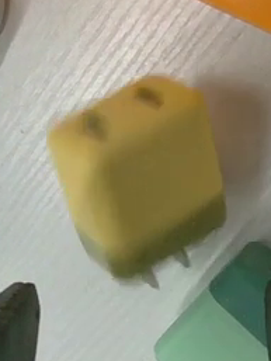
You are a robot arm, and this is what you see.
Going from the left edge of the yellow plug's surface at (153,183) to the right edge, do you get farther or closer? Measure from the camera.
Farther
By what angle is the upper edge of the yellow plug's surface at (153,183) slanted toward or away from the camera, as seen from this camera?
Toward by 19 degrees
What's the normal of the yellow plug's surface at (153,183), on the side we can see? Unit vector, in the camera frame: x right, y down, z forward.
(0.40, 0.29, -0.87)
